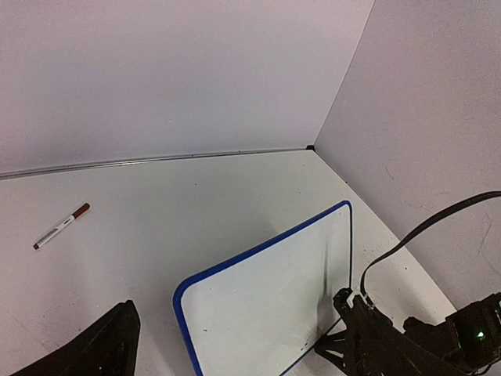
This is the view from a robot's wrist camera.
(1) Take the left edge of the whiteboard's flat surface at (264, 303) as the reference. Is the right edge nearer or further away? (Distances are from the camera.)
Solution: further away
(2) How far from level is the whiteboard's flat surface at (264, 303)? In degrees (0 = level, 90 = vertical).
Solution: 57°
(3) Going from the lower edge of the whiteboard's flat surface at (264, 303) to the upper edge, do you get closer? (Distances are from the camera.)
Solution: yes
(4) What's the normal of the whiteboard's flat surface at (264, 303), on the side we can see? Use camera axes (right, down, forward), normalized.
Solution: [0.67, 0.12, -0.73]
